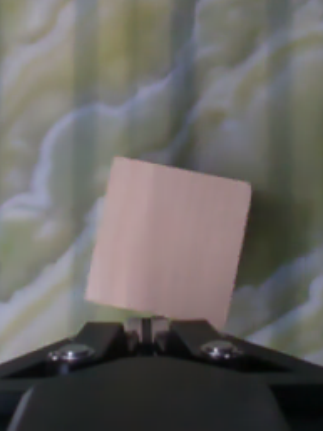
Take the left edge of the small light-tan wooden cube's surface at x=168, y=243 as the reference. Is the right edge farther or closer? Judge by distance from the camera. closer
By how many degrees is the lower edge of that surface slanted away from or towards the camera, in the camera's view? away by 2°
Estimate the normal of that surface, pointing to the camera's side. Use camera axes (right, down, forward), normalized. (-0.17, -0.01, -0.98)
